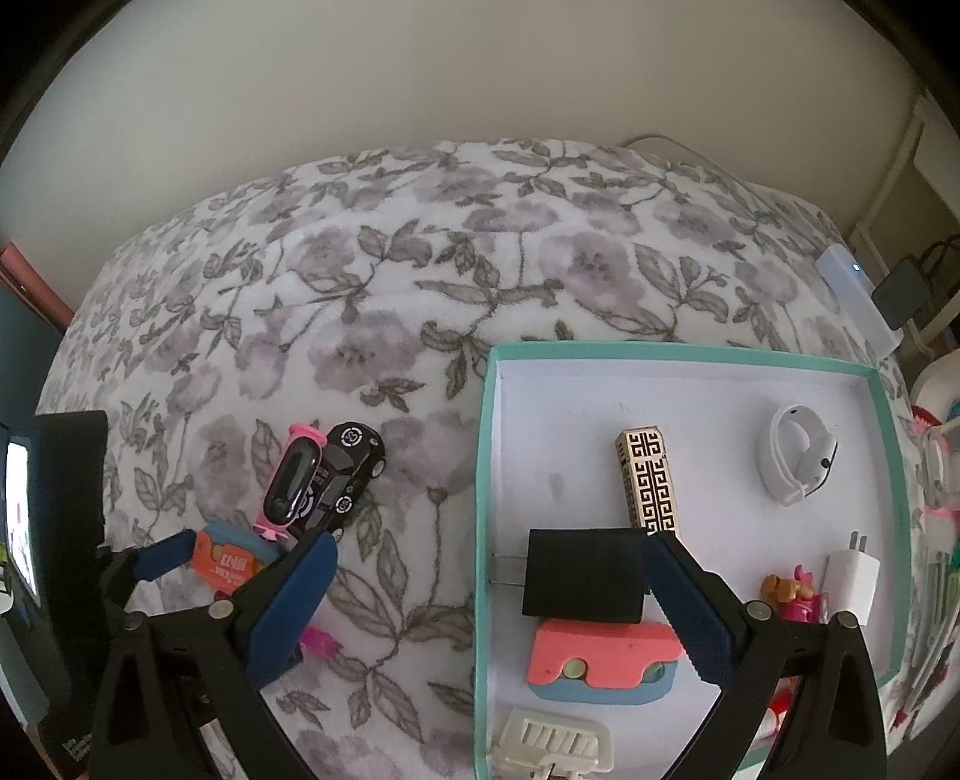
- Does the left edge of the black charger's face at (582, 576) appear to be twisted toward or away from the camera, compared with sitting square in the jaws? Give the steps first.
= Normal (right, down, forward): x=-0.20, y=-0.42, z=-0.89
Line between the fingertips: x=1.00, y=0.00, z=-0.01
Result: away from the camera
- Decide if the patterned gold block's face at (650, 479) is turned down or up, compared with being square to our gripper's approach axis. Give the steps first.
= Normal (right, down, forward): x=-0.13, y=-0.43, z=-0.89
Fingers: x=0.01, y=-0.17, z=0.99
Result: up
